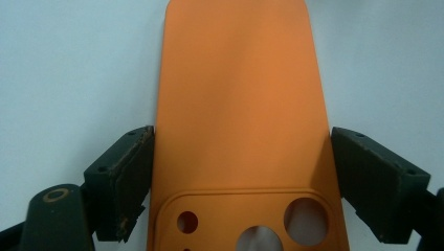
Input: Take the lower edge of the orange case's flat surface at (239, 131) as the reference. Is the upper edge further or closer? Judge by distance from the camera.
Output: further
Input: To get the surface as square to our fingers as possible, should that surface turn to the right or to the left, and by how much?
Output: 0°
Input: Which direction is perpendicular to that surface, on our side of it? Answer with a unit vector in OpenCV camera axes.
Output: [0.00, -0.35, -0.94]
